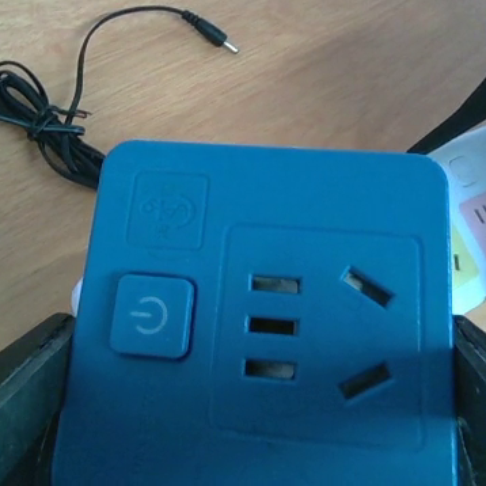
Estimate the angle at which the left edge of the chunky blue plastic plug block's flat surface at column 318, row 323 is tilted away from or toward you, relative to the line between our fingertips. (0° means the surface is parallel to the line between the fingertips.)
2° away
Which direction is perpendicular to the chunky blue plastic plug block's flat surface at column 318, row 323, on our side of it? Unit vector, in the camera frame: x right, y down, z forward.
[-0.07, -0.15, -0.99]
